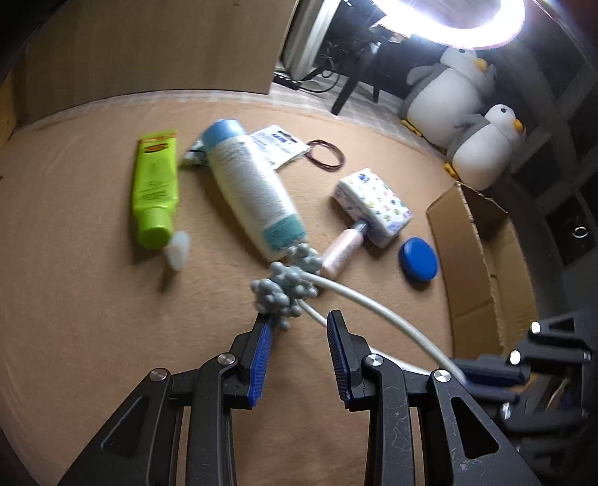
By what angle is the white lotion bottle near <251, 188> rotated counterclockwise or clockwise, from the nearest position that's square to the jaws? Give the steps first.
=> Ends: upper <214, 122>; lower <289, 254>
Axis, lower to upper (right, down, forward): [-0.50, -0.85, 0.14]
Fingers: [-0.01, -0.21, 0.98]
Result: counterclockwise by 32°
